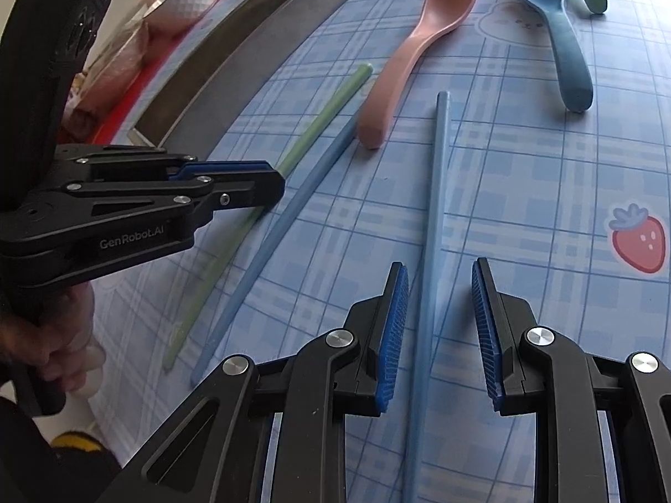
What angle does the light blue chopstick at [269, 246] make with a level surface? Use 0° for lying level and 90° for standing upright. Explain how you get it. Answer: Ends: upper [363, 114]; lower [191, 385]
Axis, lower to upper (right, down, forward): [0.55, -0.83, -0.02]
Up: [-0.47, -0.33, -0.82]
Result: 2 degrees
